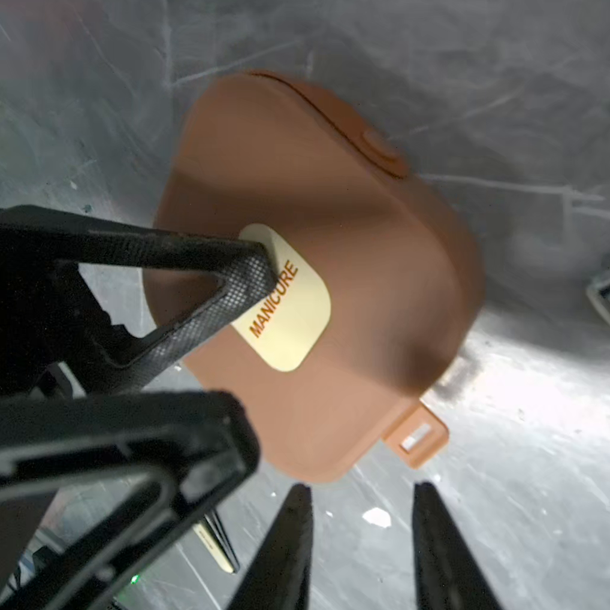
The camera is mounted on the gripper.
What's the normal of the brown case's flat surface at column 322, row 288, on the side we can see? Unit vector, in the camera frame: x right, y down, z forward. x=-0.46, y=0.31, z=-0.83
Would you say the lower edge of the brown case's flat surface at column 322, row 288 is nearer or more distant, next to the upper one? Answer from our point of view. more distant
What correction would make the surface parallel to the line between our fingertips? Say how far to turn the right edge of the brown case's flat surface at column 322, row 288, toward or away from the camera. turn it away from the camera by 22°
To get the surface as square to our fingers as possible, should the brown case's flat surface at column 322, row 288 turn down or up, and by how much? turn it down by 10°
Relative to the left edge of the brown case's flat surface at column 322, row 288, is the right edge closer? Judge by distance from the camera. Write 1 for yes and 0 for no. 1
